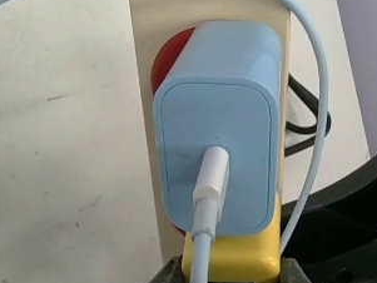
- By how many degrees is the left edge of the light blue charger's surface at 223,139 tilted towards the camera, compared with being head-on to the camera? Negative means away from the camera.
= -5
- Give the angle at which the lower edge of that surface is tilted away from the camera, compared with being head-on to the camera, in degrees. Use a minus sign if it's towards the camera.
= 24
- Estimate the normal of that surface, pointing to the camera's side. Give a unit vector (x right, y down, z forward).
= (-0.14, 0.41, -0.90)
